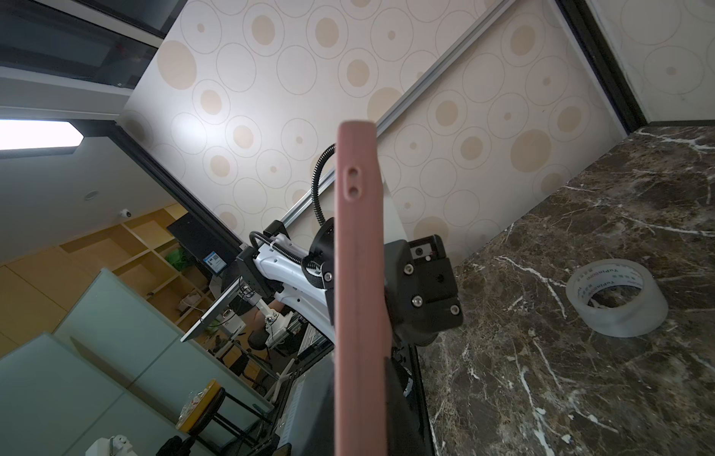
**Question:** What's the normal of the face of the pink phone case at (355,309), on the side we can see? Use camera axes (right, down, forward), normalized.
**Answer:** [0.00, -0.20, -0.98]

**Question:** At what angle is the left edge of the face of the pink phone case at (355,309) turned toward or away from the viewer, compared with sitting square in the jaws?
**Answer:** toward by 2 deg

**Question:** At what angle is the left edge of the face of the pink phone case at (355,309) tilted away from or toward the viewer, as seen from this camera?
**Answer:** 0 deg

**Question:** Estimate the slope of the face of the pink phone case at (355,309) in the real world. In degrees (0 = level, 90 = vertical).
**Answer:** 70 deg

